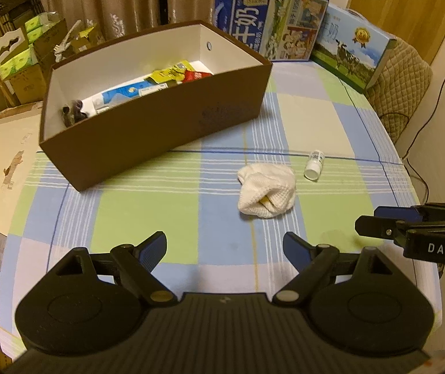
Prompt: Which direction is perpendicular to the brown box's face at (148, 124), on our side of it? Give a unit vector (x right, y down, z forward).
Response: [0.51, 0.78, -0.36]

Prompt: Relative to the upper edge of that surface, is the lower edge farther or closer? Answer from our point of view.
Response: Farther

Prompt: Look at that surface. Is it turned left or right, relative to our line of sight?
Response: Right

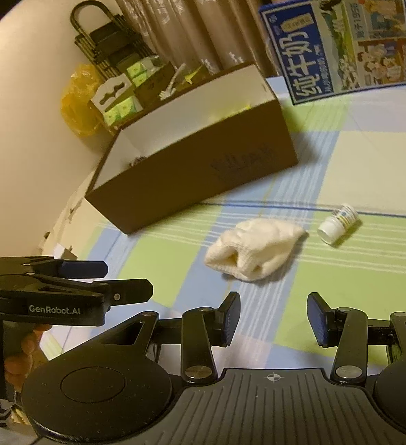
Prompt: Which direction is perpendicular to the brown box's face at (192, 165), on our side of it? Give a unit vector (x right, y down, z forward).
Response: [0.03, 0.76, -0.65]

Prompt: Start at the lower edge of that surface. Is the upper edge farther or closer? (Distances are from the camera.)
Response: Closer

